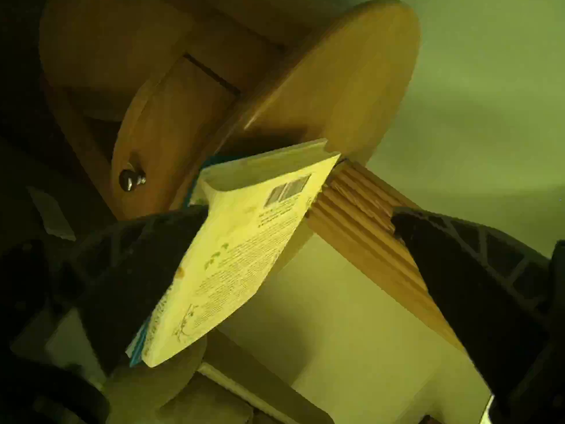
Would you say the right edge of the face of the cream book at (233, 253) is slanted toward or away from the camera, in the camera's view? away from the camera
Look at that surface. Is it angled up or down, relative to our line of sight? down
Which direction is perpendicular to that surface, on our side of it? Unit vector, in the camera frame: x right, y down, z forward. x=0.71, y=0.64, z=-0.30
